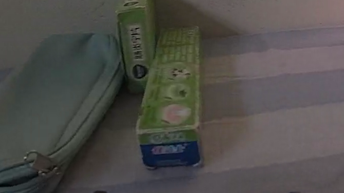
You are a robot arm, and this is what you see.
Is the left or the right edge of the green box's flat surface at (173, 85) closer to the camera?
right
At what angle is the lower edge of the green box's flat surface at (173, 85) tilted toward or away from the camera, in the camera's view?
toward by 64 deg
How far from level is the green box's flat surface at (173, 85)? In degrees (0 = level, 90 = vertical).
2 deg
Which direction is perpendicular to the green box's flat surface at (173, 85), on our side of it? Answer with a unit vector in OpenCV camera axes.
(-0.12, -0.88, -0.46)
